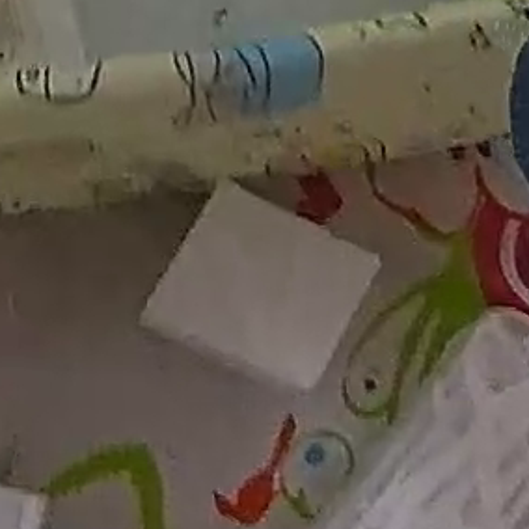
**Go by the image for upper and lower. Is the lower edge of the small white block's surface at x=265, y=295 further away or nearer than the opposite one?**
Nearer.

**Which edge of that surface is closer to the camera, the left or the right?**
Left.

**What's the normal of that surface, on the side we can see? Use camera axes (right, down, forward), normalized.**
x=0.18, y=-0.18, z=-0.97

